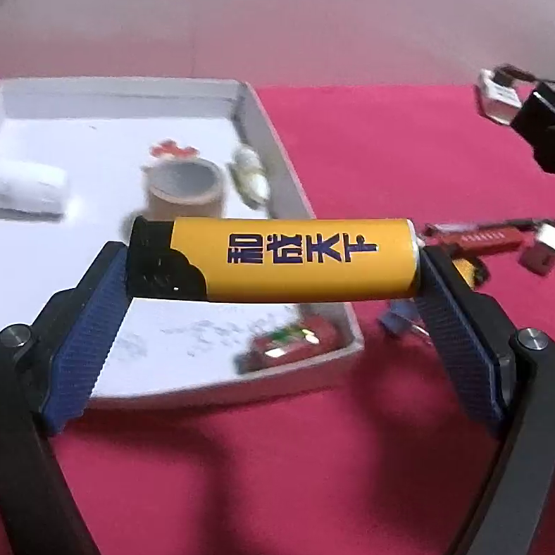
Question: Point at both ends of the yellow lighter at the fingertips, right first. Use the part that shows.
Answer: (418, 257) and (127, 258)

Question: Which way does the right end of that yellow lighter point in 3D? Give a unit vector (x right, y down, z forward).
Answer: (1.00, -0.01, 0.03)

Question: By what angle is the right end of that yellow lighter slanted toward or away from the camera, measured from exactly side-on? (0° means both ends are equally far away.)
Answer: 2 degrees away.

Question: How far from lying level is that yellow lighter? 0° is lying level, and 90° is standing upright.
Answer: 7 degrees.

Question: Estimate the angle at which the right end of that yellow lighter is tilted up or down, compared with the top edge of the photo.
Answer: 0 degrees.

